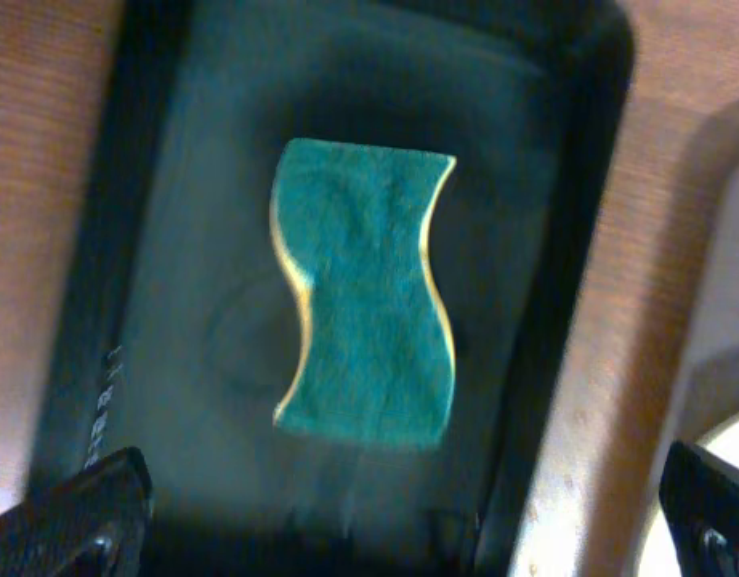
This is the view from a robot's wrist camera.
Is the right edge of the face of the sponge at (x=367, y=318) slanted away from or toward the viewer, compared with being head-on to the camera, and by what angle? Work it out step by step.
Normal (right, down, forward): (-0.04, 0.06, -1.00)
Result: Toward by 2 deg.

